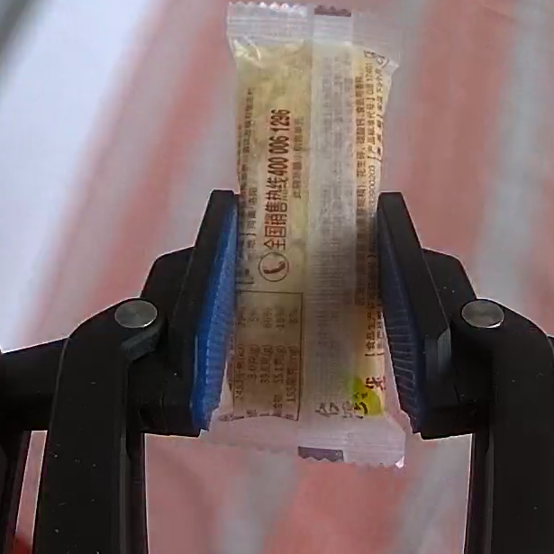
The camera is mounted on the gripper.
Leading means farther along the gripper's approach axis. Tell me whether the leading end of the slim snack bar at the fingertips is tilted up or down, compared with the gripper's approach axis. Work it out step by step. Ends: upper column 321, row 4; lower column 297, row 465
Axis, lower to upper (right, down, forward): x=0.06, y=-1.00, z=0.03
Fingers: x=0.04, y=-0.60, z=0.80
Result: up
